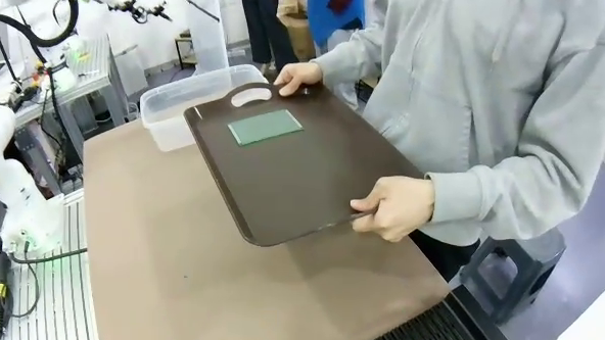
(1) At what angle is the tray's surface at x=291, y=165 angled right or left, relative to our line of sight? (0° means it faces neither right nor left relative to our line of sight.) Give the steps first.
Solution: Normal (right, down, forward): (-0.01, -0.76, -0.65)
Result: 3° left
